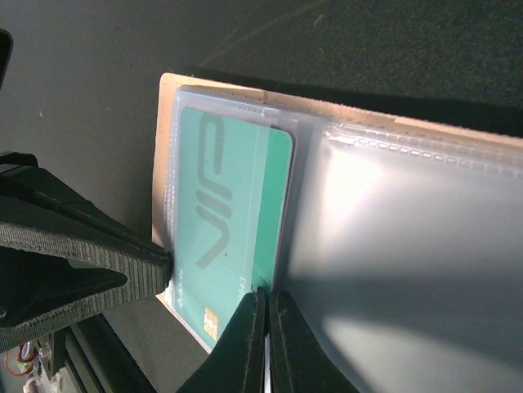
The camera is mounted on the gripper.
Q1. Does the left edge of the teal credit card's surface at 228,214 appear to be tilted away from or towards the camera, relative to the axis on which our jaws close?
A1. Away from the camera.

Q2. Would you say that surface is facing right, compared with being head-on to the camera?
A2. No.

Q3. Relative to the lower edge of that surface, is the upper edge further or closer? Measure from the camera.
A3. Closer.

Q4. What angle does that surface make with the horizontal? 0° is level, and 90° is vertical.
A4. 2 degrees.

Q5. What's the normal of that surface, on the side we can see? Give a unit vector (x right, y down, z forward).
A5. (-0.70, 0.09, -0.71)

